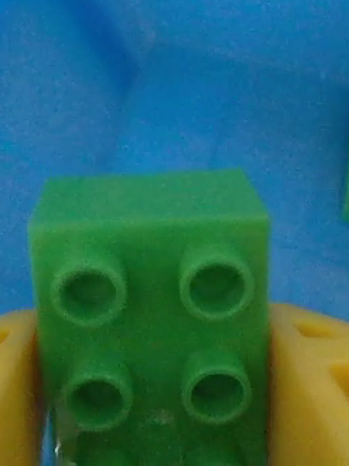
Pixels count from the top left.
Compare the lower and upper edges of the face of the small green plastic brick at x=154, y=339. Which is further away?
Lower.

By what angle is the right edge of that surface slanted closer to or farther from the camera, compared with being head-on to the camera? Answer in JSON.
{"direction": "farther", "degrees": 2}

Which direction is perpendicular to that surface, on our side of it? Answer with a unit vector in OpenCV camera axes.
x=0.06, y=0.40, z=-0.91

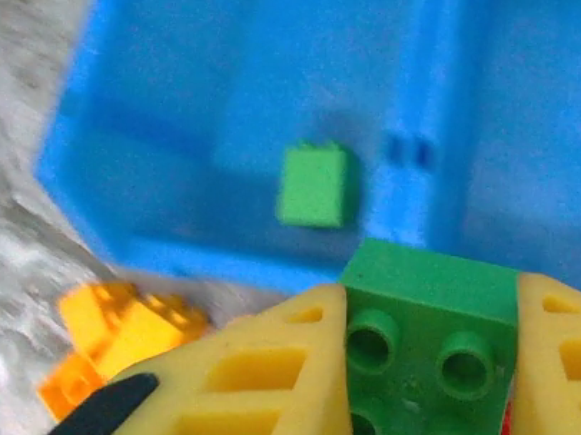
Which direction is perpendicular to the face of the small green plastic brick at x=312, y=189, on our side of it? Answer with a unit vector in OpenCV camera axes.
x=-0.37, y=-0.13, z=-0.92

